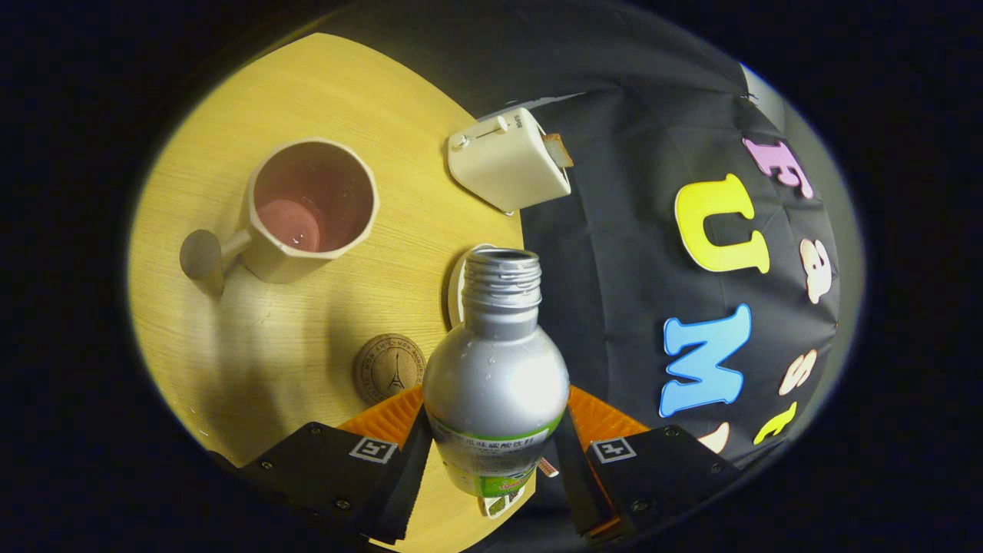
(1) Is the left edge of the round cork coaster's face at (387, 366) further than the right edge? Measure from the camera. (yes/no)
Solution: no
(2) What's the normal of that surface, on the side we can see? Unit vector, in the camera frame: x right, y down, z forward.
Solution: (0.81, -0.22, -0.54)
